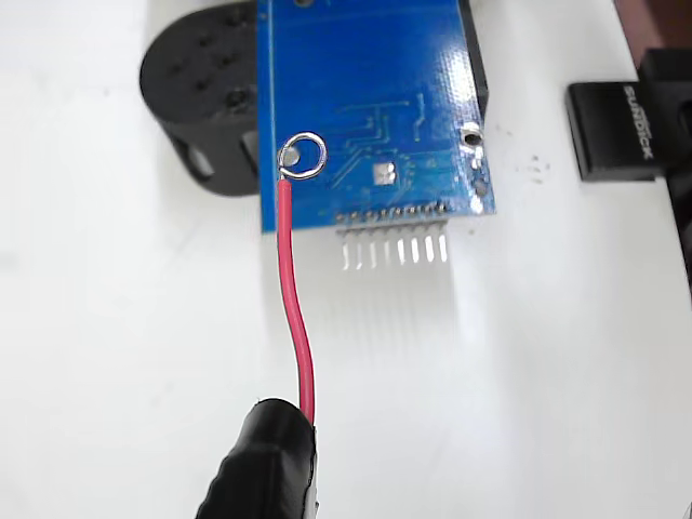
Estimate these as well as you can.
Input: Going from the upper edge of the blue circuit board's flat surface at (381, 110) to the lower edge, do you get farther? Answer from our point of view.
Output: No
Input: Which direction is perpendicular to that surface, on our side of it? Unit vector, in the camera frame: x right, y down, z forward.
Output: (-0.08, -0.32, -0.94)
